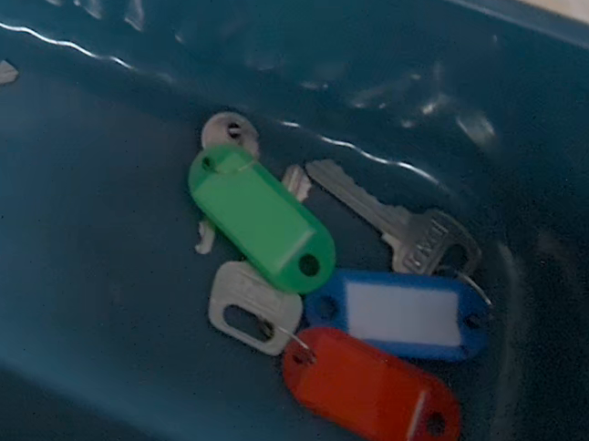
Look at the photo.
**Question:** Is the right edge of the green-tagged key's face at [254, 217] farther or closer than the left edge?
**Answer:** Farther.

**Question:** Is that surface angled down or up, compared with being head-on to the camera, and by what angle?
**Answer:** 6 deg up.

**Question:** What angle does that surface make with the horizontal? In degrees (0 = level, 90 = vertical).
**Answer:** 5 deg.

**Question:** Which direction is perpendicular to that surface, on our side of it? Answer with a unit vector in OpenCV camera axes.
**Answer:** x=0.29, y=-0.10, z=-0.95

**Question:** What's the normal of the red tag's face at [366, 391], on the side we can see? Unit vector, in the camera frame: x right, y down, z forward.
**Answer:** x=0.26, y=-0.08, z=-0.96

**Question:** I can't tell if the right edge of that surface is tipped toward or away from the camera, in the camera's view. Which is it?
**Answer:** Away.

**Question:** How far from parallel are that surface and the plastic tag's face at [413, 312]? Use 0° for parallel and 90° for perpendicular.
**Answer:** 5 deg.

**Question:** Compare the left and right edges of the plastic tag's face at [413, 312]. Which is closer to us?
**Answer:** Left.

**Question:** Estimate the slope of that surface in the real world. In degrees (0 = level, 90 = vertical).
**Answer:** 2 deg.

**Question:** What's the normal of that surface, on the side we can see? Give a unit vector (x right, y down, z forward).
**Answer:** x=0.31, y=-0.16, z=-0.94

